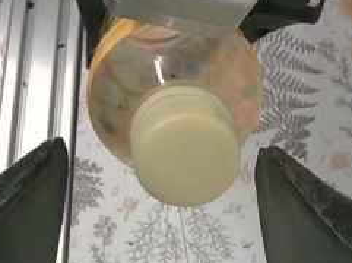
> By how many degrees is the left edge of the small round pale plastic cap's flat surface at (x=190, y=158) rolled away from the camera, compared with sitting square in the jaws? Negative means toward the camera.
-3
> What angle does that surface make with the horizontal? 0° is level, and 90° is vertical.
40°
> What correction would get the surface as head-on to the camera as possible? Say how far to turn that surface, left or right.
Turn it left by 6°
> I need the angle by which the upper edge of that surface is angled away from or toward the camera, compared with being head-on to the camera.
Toward the camera by 26°
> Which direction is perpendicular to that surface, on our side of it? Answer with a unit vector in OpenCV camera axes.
[0.07, 0.40, -0.91]
